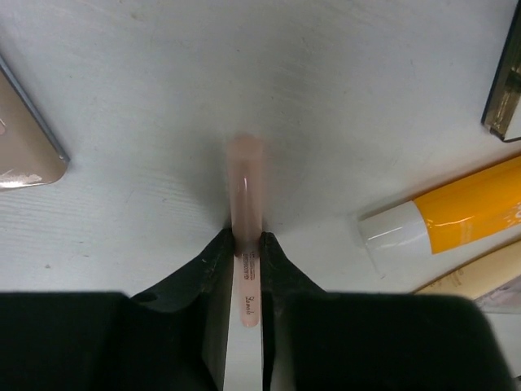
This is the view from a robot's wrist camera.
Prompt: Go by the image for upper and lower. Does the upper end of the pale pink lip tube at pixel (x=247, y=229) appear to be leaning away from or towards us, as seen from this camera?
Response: towards us

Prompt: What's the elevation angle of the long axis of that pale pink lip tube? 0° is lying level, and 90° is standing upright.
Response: 8°

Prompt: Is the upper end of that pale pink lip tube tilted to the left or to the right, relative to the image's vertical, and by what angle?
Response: 2° to the left

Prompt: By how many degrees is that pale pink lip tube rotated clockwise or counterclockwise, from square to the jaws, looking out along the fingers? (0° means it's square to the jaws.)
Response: 0°

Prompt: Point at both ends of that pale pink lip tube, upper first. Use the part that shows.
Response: (x=243, y=135) and (x=250, y=327)

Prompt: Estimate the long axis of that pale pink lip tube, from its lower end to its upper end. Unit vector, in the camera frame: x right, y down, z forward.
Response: (0.00, -0.80, -0.60)

